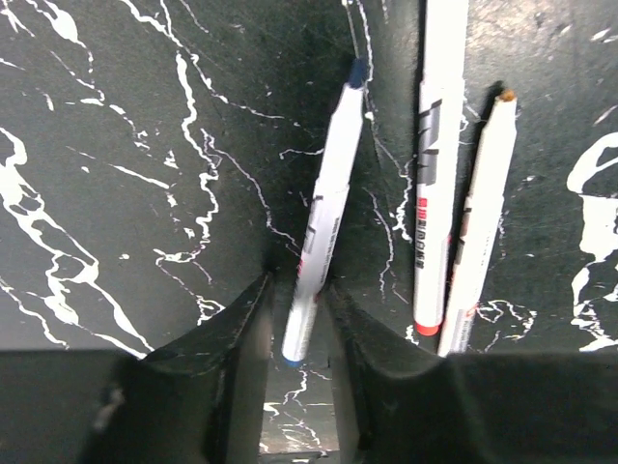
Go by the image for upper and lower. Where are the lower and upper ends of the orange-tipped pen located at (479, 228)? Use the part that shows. (451, 358) and (508, 89)
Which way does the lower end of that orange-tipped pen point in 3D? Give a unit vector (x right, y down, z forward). (0.11, 0.78, 0.61)
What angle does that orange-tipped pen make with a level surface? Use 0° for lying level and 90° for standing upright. 3 degrees
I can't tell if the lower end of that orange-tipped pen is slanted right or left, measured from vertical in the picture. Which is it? left
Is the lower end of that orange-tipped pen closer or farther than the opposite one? farther
